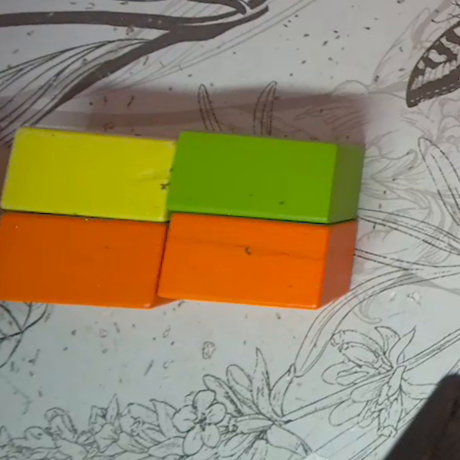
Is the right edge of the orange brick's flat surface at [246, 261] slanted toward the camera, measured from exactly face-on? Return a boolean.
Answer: true
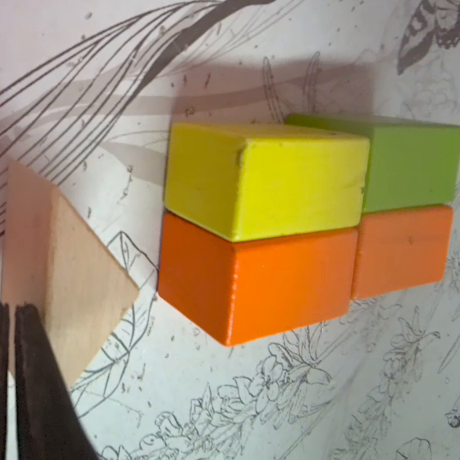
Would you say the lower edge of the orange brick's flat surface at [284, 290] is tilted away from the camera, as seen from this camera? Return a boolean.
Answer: true
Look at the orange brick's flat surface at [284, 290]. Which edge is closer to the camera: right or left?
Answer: the left edge
